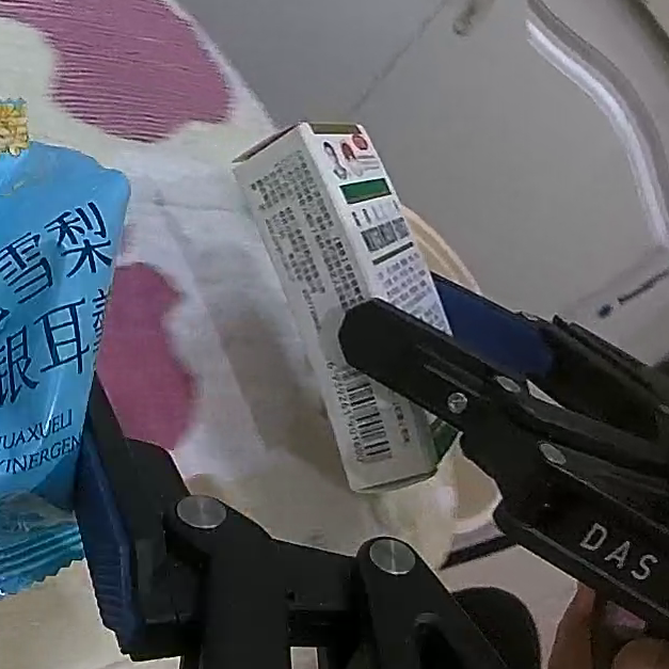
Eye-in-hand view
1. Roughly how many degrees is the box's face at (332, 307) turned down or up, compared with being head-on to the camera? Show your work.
Normal (right, down, forward): x=-0.39, y=0.26, z=-0.88
Result: down by 14°
